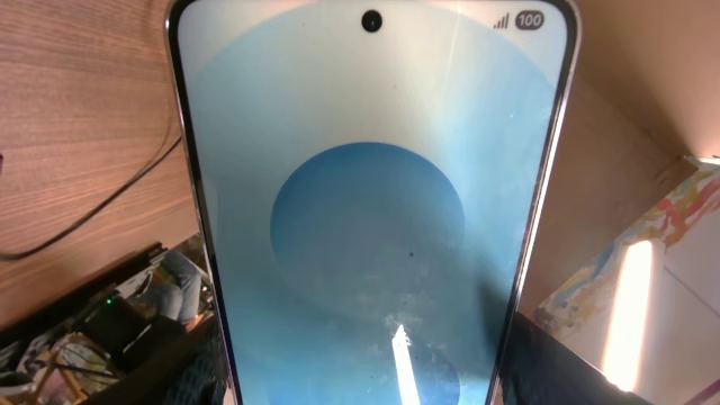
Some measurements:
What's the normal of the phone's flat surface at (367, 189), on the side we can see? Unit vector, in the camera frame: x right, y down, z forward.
(-0.03, 0.35, -0.94)
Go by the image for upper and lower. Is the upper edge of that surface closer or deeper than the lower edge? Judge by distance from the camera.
Closer.
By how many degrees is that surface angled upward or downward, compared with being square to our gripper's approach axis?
6 deg up.
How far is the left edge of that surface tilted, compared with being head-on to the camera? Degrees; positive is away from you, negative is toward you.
0
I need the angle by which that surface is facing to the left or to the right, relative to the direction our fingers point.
1 deg left.
